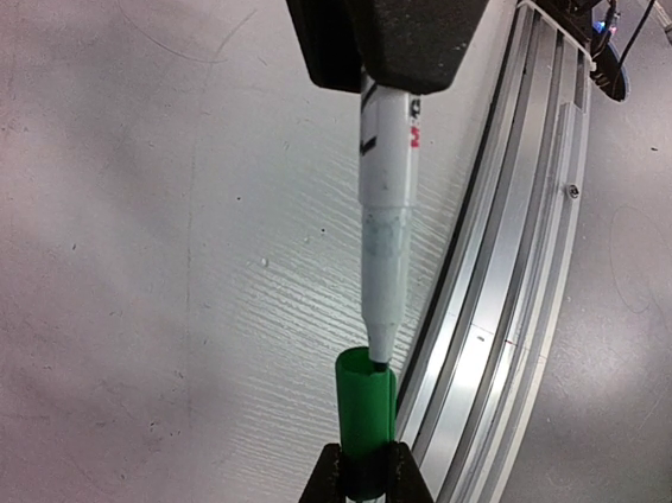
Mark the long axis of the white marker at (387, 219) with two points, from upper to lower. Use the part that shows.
(390, 74) and (381, 364)
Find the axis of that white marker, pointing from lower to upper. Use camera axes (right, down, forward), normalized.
x=-0.01, y=-0.94, z=-0.33
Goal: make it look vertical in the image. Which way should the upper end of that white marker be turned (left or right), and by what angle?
turn it 2 deg left
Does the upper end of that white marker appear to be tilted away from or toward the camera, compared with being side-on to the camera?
toward
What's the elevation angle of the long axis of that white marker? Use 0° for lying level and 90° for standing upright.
26 deg
